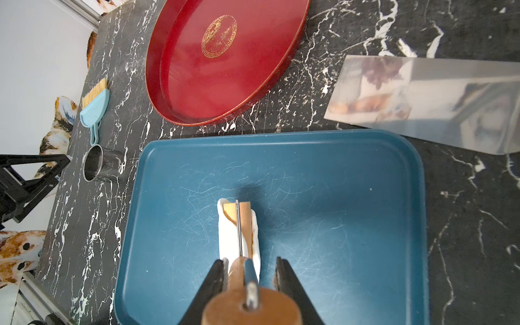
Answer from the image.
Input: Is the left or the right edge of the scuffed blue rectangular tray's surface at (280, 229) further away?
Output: left
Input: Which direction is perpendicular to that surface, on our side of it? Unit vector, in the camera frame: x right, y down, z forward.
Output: x=-0.40, y=-0.19, z=-0.89
